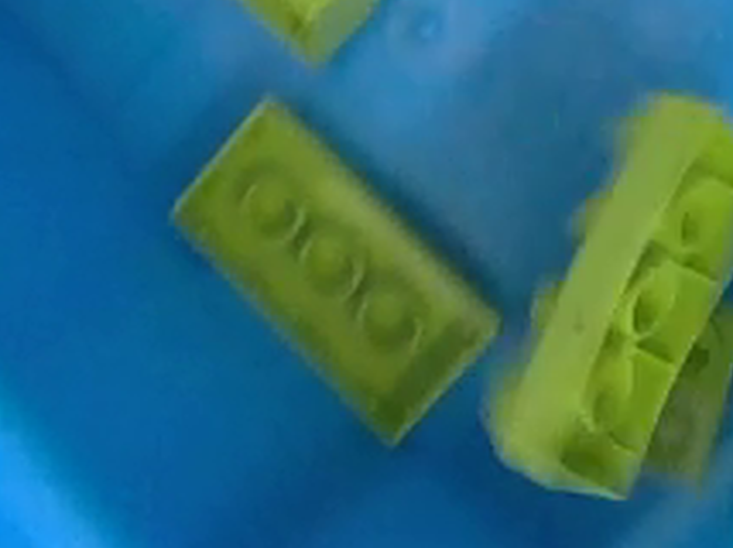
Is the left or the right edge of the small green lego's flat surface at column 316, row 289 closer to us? The right edge
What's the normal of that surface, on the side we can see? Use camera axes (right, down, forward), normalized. (-0.12, 0.00, -0.99)
